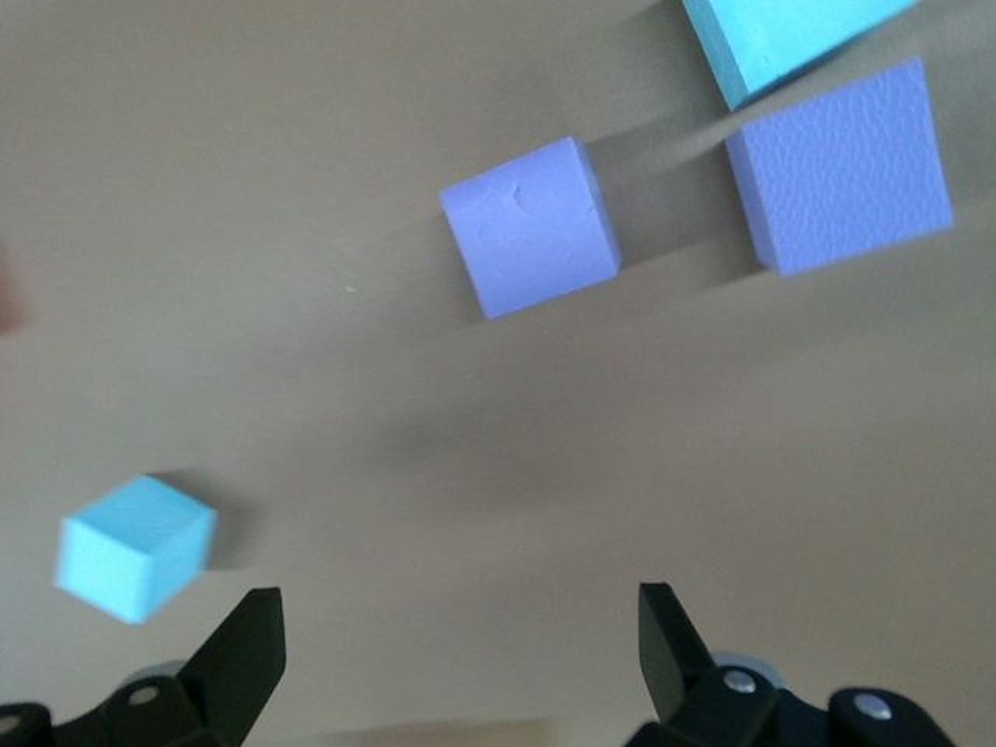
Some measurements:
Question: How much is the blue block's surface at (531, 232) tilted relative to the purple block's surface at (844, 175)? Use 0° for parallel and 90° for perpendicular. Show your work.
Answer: Normal (right, down, forward): (-0.23, 0.29, -0.93)
Other normal: (-0.26, 0.27, -0.93)
Result: 2°

